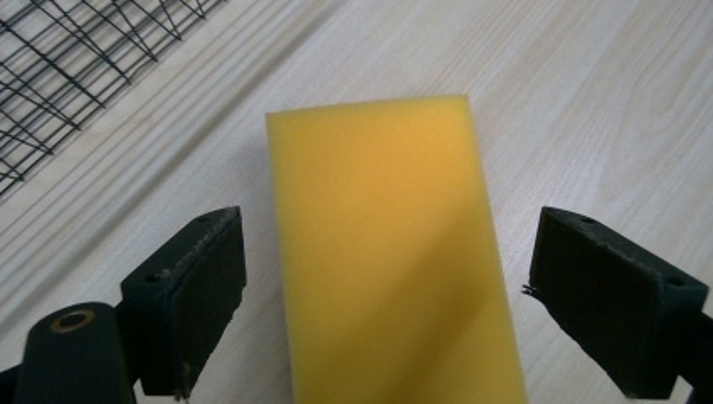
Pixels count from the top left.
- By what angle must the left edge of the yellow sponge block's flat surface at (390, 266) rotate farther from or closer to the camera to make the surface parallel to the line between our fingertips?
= Turn it 4° farther from the camera.
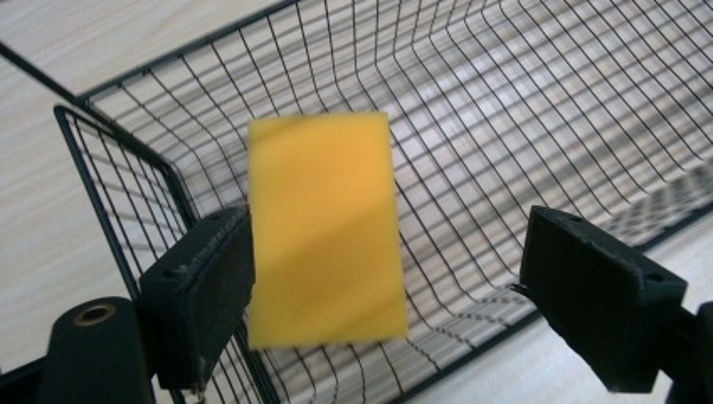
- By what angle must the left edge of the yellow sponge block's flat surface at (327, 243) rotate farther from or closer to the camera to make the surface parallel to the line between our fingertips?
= 0°.
